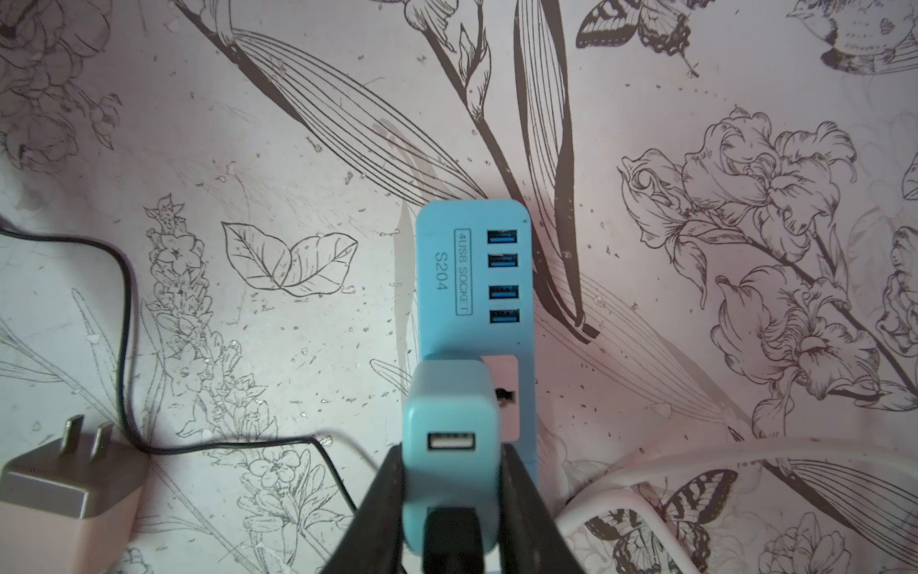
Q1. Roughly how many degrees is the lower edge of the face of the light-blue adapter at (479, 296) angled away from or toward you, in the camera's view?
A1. 1 degree away from me

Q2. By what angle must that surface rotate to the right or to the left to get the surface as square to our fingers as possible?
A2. turn it 4 degrees to the left

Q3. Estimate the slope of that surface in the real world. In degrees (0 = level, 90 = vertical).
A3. 1 degree

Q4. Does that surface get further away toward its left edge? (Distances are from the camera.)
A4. nope

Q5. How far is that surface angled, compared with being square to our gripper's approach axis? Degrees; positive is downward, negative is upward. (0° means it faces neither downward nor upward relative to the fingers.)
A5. -28

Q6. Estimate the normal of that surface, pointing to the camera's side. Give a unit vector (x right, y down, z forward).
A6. [0.09, 0.00, -1.00]

